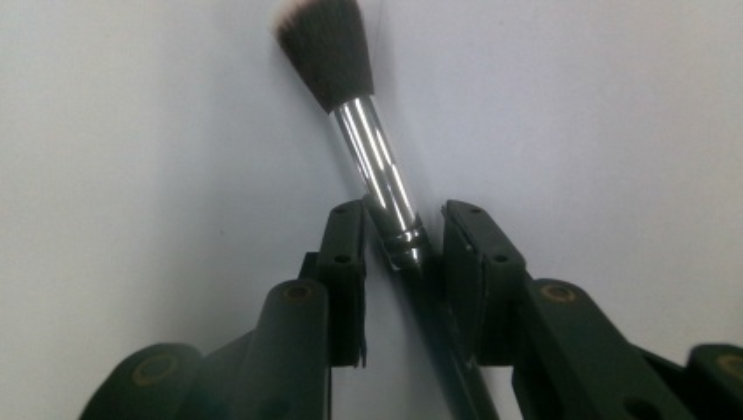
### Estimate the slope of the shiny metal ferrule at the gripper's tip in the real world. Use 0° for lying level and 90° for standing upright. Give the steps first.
Ends: lower (x=413, y=266); upper (x=353, y=99)
Axis, upper to lower (right, down, forward): (0.34, 0.94, 0.00)
Up: (-0.04, 0.00, -1.00)
Result: 1°.

